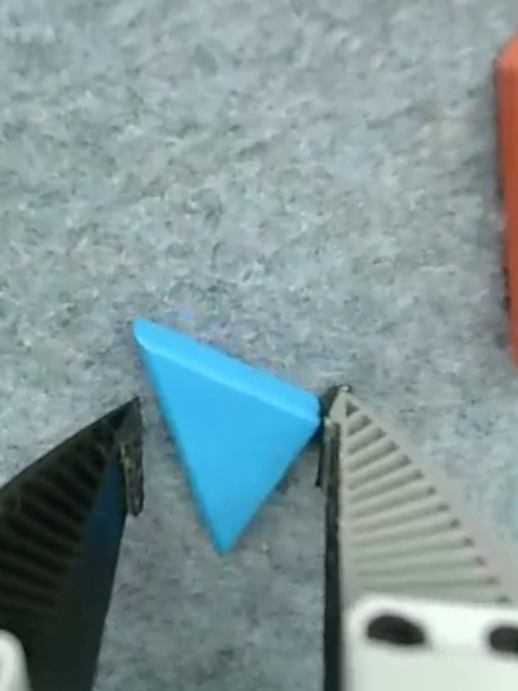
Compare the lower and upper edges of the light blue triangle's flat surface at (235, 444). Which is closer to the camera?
upper

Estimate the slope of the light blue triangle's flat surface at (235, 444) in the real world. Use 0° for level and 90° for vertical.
2 degrees

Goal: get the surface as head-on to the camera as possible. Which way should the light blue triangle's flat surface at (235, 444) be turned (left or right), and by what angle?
turn it left by 2 degrees

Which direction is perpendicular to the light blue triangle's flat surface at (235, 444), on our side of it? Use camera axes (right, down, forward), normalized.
x=0.06, y=0.46, z=-0.89

